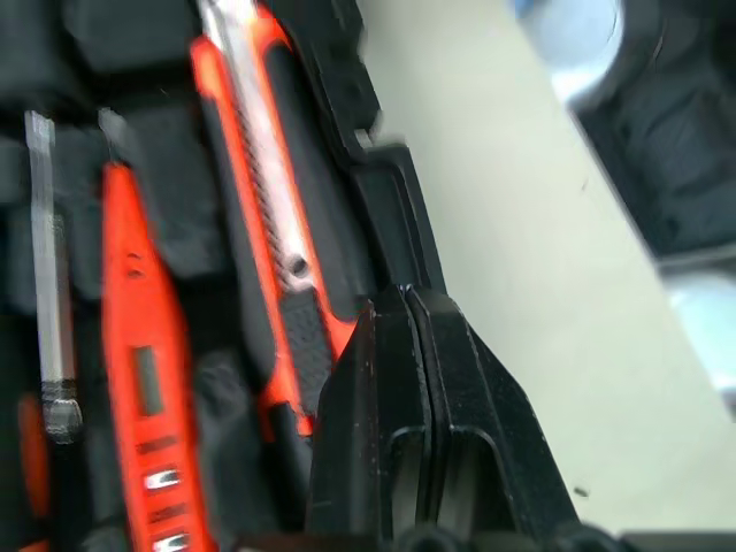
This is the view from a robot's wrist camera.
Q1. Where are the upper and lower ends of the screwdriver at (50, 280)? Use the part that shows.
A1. (37, 112) and (64, 443)

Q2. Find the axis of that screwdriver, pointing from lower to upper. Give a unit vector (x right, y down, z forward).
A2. [-0.22, -0.95, 0.21]

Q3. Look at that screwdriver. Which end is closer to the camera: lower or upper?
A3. Lower

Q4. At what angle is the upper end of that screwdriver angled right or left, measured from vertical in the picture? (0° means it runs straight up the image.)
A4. 5° left

